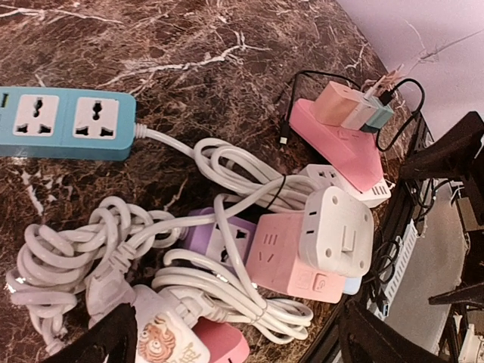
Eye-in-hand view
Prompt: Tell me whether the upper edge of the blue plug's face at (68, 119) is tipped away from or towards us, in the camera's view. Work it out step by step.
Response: Normal (right, down, forward): x=0.50, y=-0.17, z=-0.85
Result: Away from us

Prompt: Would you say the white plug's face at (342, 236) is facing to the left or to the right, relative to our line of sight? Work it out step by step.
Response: Normal (right, down, forward): x=0.50, y=-0.22, z=-0.84
Result: To the right

